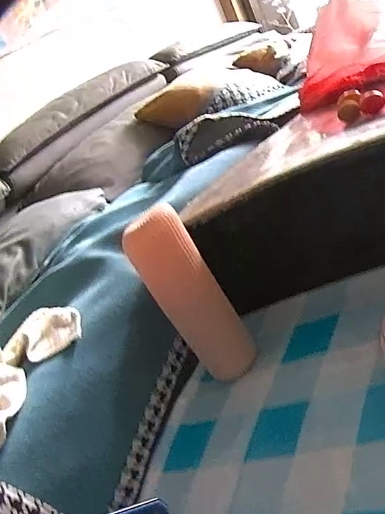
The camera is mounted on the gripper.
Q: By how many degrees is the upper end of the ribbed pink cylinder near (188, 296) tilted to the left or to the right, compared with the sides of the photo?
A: 32° left
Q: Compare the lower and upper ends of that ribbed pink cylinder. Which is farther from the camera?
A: lower
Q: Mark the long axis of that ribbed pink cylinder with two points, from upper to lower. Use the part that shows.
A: (141, 215) and (241, 374)
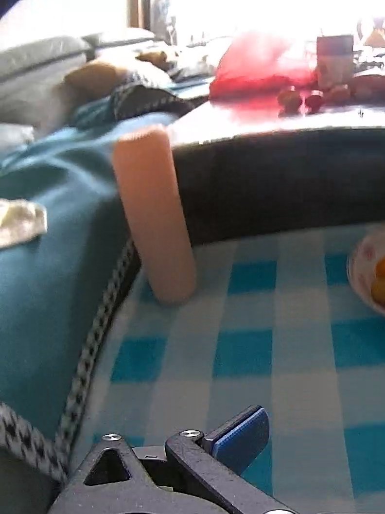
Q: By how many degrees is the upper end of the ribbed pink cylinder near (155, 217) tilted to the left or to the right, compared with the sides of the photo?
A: 12° left
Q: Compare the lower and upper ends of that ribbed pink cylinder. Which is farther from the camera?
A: lower
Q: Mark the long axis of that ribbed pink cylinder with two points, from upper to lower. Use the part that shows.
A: (140, 130) and (178, 303)
